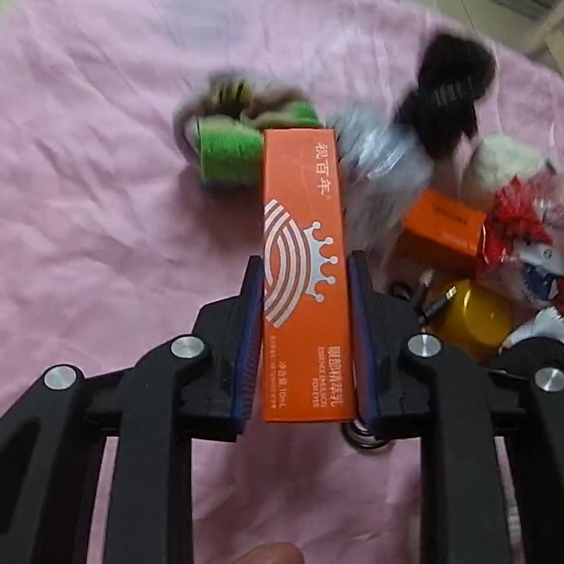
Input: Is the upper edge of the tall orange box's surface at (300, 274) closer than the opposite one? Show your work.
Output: Normal (right, down, forward): x=-0.02, y=-0.28, z=-0.96
Result: no
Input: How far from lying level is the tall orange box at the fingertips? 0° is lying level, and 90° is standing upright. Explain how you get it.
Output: Ends: upper (299, 129); lower (311, 422)
Axis, lower to upper (right, down, forward): x=-0.02, y=-0.96, z=0.28
Up: x=0.24, y=-0.25, z=-0.94
Result: 1°
